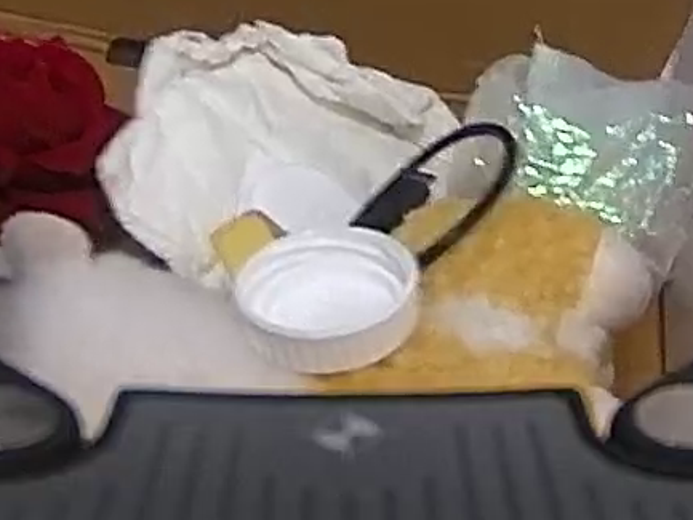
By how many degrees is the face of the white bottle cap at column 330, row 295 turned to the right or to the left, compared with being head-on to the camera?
To the left by 13°
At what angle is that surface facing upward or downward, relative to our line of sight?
Upward by 41°
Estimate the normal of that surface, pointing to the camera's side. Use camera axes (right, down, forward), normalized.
[-0.16, -0.67, -0.73]
